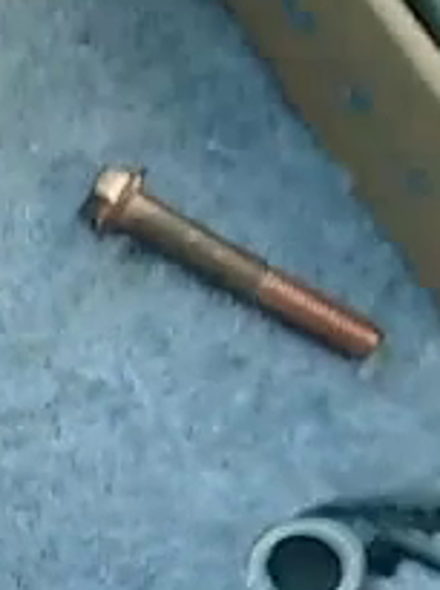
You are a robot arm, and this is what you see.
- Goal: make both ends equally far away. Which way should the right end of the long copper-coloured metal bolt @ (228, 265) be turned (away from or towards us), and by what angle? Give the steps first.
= Ends: right (376, 349); left (90, 188)
Axis, left to right (right, down, forward): x=0.84, y=0.54, z=0.05
Result: Turn it towards us by 2°
